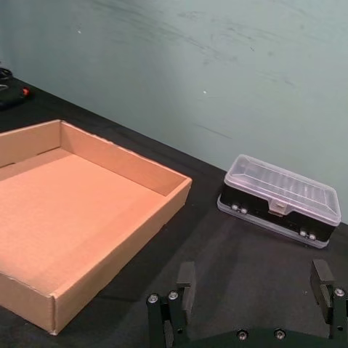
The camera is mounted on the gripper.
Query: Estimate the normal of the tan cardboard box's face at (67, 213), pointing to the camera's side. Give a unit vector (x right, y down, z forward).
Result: x=0.20, y=-0.84, z=-0.50
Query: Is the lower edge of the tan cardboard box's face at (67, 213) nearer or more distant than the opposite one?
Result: nearer
